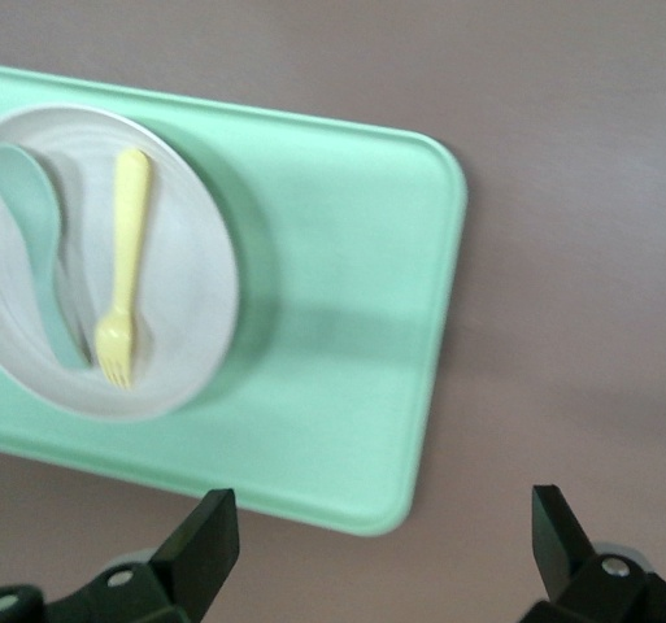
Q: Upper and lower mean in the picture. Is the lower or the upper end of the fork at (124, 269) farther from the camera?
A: the lower end
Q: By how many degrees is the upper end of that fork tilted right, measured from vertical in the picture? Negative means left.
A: 6
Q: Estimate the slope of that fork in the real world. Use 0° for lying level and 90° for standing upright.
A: 1°
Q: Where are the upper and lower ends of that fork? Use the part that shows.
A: (137, 149) and (112, 388)
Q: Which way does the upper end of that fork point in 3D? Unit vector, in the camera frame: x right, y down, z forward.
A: x=0.20, y=-0.94, z=-0.28
